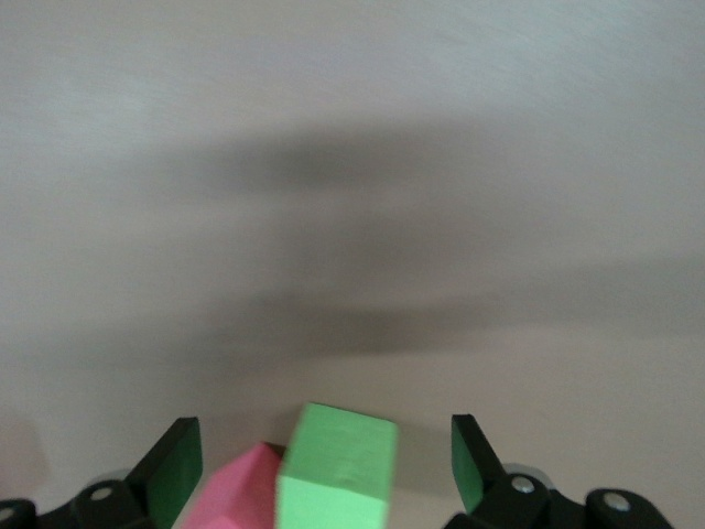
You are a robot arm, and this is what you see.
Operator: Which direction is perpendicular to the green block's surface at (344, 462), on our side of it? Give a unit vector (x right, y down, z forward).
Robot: [0.13, -0.90, -0.42]
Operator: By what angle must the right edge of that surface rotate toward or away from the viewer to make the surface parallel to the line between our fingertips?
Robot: turn it 8° toward the viewer
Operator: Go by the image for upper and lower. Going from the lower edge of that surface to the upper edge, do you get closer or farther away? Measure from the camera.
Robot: farther away
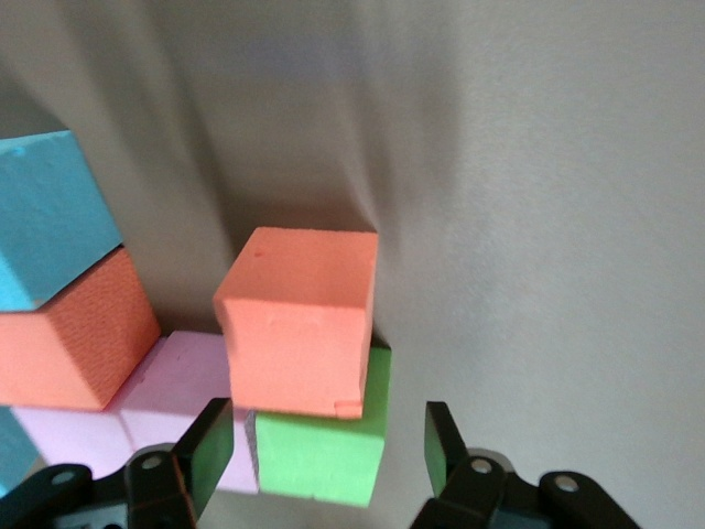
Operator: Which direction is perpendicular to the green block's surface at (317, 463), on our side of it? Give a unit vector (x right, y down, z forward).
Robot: [-0.14, 0.51, -0.85]
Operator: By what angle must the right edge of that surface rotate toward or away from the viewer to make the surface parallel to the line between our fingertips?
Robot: turn it 8° away from the viewer
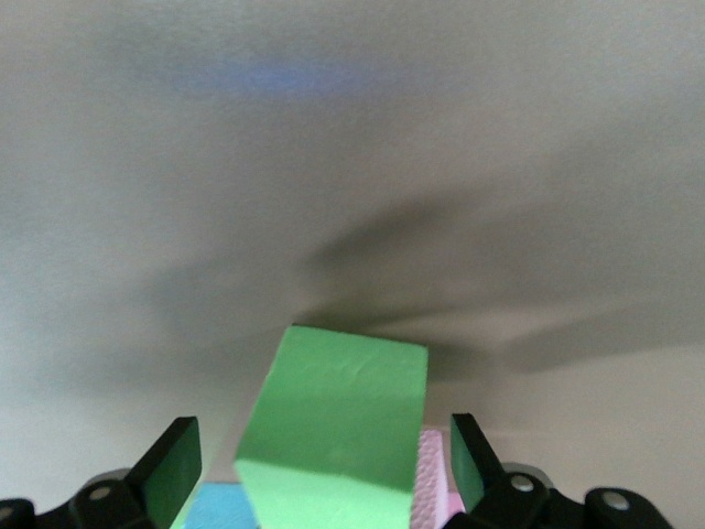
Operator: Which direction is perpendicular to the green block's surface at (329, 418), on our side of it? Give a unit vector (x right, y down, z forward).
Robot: [0.05, -0.80, -0.59]
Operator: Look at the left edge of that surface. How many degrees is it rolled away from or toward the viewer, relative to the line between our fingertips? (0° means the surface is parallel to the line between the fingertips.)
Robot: 3° toward
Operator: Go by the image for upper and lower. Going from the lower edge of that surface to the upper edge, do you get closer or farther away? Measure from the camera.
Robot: farther away
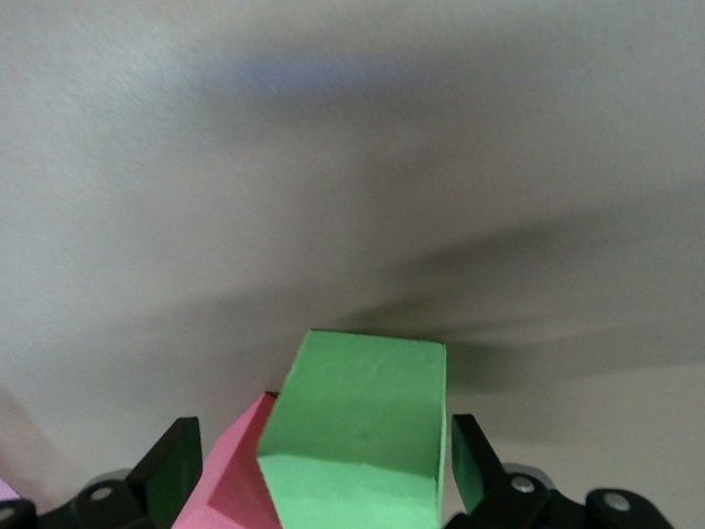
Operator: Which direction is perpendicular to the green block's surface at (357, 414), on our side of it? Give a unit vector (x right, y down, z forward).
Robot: [-0.10, -0.82, -0.56]
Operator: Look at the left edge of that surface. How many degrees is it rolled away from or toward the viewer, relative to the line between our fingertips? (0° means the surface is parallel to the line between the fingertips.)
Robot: 5° away
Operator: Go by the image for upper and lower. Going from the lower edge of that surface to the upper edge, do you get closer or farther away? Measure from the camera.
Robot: farther away
